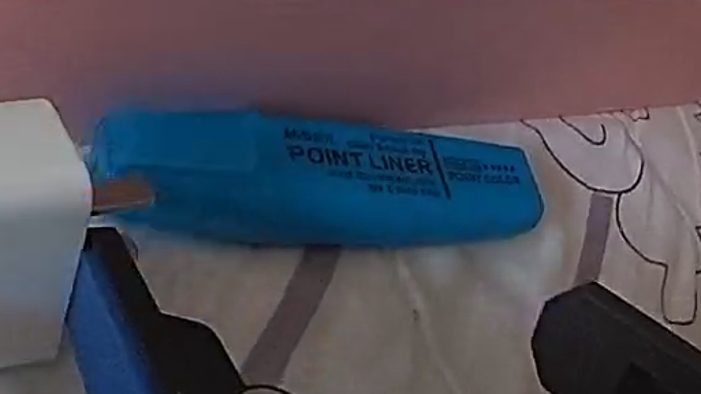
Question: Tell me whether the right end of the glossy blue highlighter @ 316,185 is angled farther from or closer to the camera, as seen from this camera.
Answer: Farther.

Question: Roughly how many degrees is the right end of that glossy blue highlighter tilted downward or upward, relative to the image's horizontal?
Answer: 5 degrees down.

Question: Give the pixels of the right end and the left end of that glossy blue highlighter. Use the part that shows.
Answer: 544,201 and 85,163

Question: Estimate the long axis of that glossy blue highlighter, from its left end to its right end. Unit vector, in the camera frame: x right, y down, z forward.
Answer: (0.83, 0.08, 0.55)

